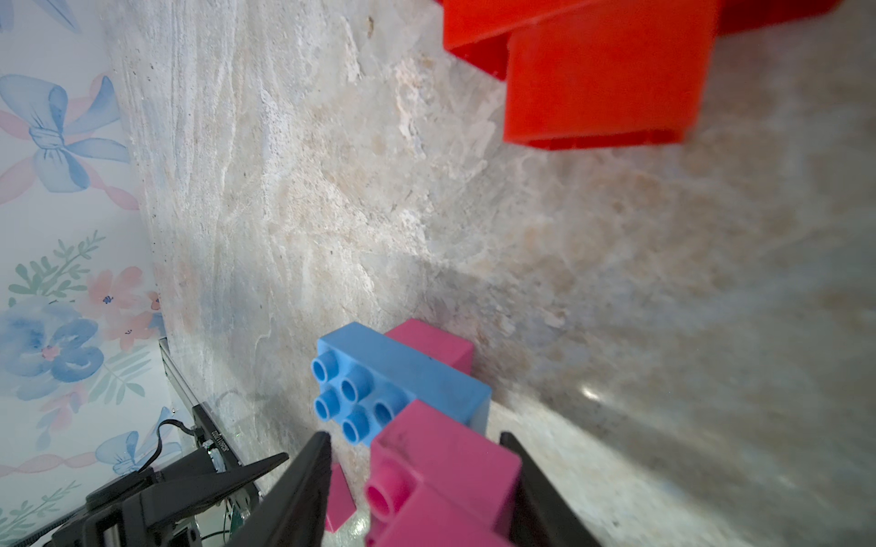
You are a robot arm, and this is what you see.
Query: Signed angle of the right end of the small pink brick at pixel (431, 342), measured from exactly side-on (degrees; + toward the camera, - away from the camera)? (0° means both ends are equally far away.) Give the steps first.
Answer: Ends: right (474, 361); left (389, 323)
Axis, left to right (right, down, forward): [0.84, 0.24, -0.48]
Result: 27
